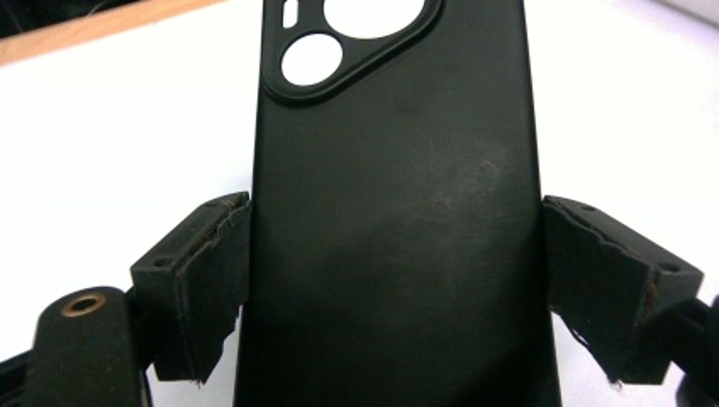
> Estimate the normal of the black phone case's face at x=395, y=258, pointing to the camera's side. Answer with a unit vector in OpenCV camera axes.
x=-0.16, y=-0.16, z=-0.97
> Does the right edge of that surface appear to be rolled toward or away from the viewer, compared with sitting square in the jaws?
Toward the viewer
